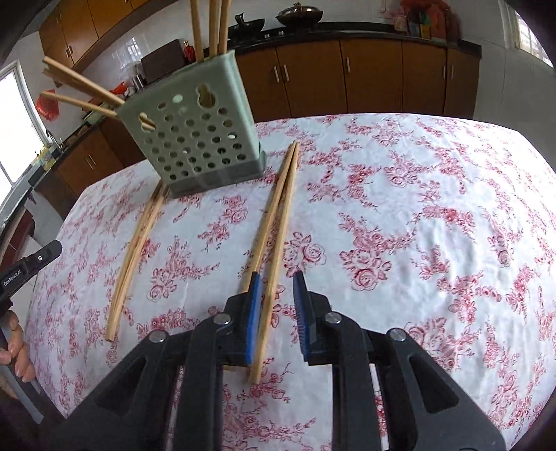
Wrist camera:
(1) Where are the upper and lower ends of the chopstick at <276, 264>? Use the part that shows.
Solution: <297, 142> and <253, 383>
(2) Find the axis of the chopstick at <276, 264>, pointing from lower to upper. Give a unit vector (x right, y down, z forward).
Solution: x=0.16, y=-0.80, z=0.59
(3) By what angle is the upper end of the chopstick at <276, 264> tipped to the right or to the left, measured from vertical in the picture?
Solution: Right by 10°
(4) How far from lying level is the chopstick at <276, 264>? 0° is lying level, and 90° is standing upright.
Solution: 1°
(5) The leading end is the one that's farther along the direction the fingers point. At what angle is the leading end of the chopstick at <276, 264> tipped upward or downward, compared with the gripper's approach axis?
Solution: Up by 39°
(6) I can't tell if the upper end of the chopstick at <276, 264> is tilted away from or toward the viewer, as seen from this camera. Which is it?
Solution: Away
